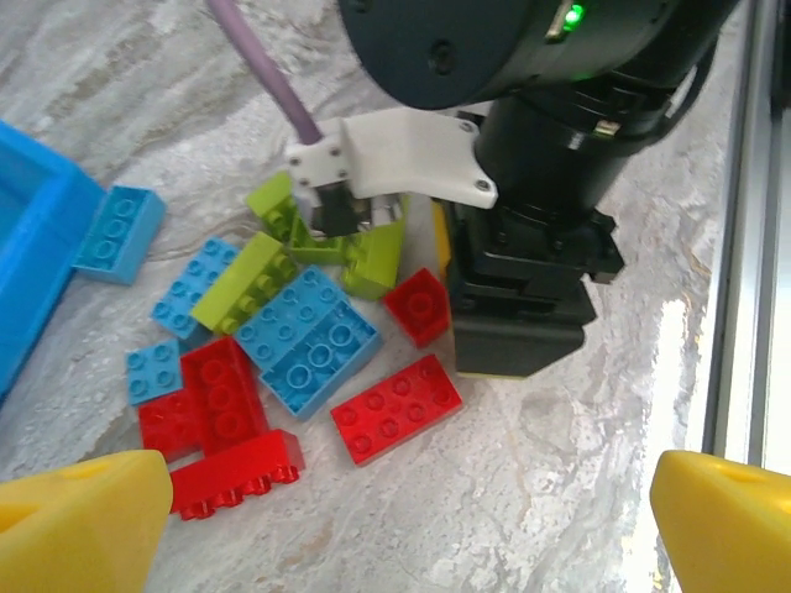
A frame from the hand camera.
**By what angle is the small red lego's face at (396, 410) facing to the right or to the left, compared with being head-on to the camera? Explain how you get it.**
Normal (right, down, forward): [-0.11, -0.39, -0.91]
Result: 6° left

